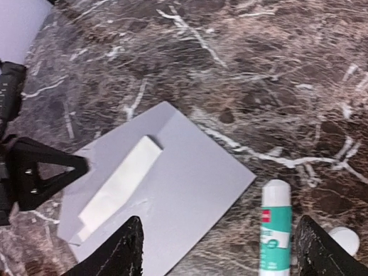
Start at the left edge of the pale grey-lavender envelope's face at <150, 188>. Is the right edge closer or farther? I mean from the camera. Closer
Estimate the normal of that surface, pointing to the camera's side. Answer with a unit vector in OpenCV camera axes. (-0.45, -0.27, -0.85)
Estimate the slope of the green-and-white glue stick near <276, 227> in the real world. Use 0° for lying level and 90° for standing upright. 2 degrees
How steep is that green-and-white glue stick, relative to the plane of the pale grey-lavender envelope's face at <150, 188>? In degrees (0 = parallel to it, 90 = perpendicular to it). 2 degrees
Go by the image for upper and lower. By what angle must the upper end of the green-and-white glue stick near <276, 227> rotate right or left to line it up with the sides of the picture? Turn it left by 1 degree
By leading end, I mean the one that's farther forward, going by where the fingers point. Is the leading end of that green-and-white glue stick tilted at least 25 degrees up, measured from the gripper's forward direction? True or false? True
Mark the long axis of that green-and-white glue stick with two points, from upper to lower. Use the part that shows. <275, 179> and <274, 275>
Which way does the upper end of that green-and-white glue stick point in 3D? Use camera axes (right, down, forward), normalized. (0.09, -0.95, 0.30)
